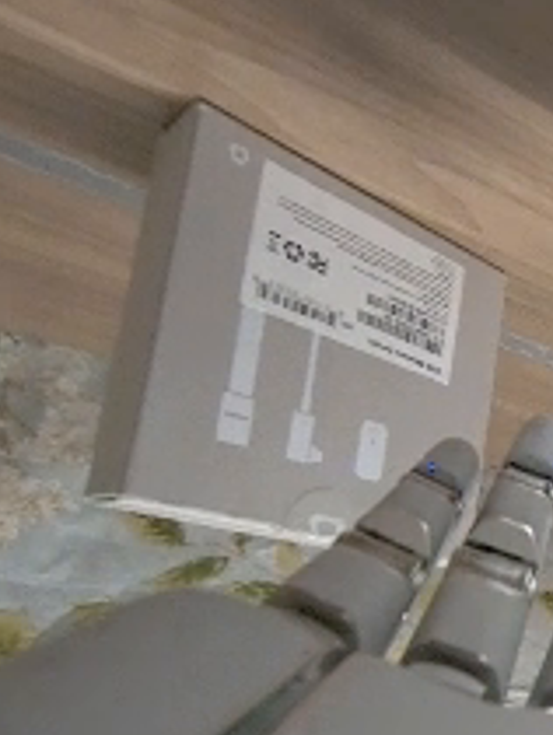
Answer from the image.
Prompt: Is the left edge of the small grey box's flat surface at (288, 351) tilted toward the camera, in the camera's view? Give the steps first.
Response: Normal (right, down, forward): [0.40, -0.17, -0.90]
Result: Yep

